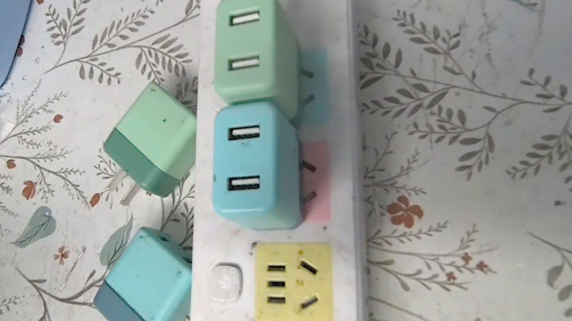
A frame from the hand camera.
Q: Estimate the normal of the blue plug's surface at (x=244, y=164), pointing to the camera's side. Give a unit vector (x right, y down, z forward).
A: [-0.24, -0.23, -0.94]
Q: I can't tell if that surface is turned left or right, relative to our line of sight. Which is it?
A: Left.
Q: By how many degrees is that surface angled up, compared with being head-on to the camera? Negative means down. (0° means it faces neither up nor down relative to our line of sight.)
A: 13
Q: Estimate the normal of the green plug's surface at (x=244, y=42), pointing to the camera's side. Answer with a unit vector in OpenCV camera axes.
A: [-0.24, -0.25, -0.94]
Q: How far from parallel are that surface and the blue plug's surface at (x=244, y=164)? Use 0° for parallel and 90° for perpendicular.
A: 2 deg.
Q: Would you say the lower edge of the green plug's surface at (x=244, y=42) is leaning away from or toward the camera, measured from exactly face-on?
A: Toward.
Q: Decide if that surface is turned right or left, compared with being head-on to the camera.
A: Left.
